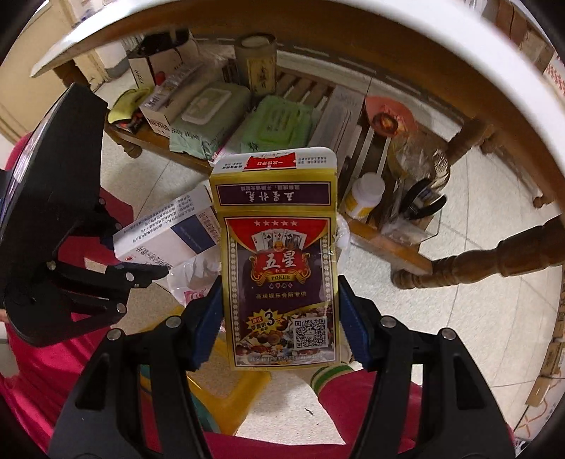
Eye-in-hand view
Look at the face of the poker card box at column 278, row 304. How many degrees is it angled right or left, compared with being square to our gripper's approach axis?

left by 2°

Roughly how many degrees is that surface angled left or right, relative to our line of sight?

left by 3°

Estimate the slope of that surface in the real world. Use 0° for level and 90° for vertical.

2°

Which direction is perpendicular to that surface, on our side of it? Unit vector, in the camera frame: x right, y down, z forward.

(-0.03, -0.23, -0.97)

